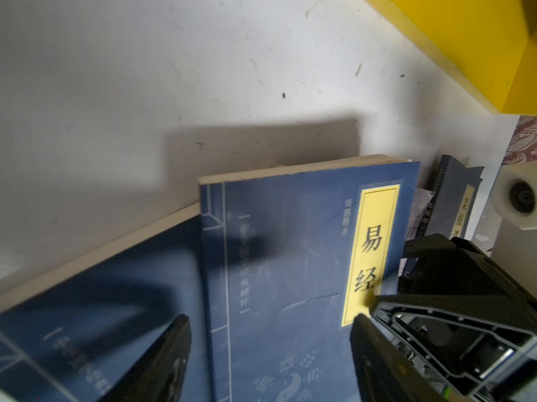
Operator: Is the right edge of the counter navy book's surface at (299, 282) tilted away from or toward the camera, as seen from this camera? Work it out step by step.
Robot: Normal (right, down, forward): x=0.43, y=0.32, z=-0.84
Result: Away from the camera.
